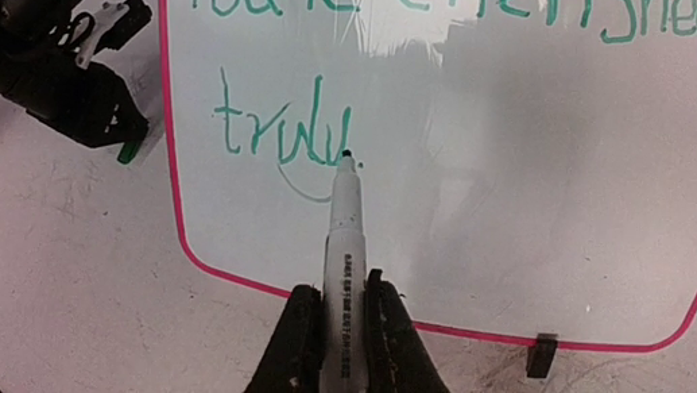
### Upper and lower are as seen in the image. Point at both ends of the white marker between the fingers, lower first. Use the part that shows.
(342,392) and (347,150)

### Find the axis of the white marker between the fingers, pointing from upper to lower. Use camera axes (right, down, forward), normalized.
x=-0.01, y=0.61, z=-0.79

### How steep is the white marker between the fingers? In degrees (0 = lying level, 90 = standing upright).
26 deg

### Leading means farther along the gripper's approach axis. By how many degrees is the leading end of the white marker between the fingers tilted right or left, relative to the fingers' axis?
1 deg right

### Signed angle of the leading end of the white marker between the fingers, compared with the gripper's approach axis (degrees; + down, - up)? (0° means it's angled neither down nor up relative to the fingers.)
5

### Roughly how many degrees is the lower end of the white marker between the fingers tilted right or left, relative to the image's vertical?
1 deg left

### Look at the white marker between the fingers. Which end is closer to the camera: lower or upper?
The lower end

